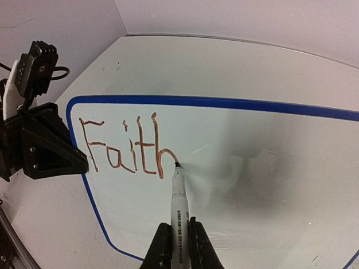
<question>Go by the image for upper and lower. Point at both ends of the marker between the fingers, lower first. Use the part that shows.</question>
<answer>(x=181, y=268) and (x=177, y=162)</answer>
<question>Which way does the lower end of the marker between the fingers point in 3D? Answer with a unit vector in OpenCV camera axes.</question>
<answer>(0.02, 0.35, -0.94)</answer>
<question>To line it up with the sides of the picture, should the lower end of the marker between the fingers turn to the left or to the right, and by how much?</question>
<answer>Turn it 2 deg left</answer>
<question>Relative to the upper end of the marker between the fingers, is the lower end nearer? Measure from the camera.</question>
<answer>Yes</answer>
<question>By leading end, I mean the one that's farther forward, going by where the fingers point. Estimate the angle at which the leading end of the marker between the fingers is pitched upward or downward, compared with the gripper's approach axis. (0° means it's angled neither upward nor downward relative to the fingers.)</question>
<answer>7 deg down</answer>
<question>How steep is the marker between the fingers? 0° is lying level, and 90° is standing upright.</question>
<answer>33 deg</answer>
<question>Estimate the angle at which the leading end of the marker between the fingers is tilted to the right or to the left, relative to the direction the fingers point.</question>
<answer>1 deg left</answer>
